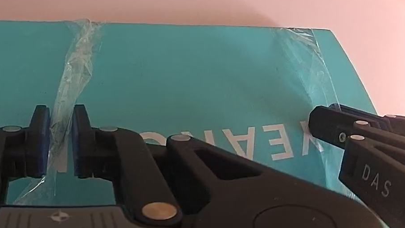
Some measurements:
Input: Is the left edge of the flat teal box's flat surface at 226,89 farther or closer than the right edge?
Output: Closer
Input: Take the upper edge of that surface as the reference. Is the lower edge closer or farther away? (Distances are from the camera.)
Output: Closer
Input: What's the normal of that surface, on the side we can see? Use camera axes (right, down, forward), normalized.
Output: (0.29, -0.55, -0.78)
